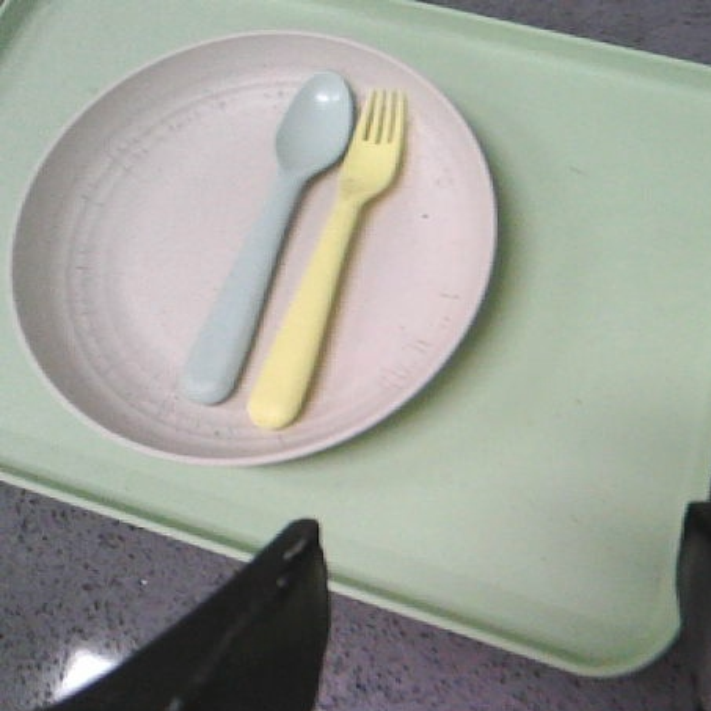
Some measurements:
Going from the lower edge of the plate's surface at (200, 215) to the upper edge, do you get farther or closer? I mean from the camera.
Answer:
farther
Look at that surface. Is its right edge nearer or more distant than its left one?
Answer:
nearer
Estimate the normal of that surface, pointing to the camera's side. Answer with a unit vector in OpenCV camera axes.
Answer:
[-0.18, -0.36, -0.92]
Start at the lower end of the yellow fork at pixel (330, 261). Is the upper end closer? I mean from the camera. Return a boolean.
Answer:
false
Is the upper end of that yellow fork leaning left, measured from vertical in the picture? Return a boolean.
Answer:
false
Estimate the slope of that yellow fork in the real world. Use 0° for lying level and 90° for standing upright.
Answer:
2 deg
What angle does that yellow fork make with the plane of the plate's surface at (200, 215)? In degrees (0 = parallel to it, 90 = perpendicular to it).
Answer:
1 deg
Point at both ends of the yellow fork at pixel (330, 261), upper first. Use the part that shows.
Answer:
(396, 90) and (263, 428)
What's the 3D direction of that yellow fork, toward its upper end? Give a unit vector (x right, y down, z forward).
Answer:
[0.32, -0.90, 0.31]
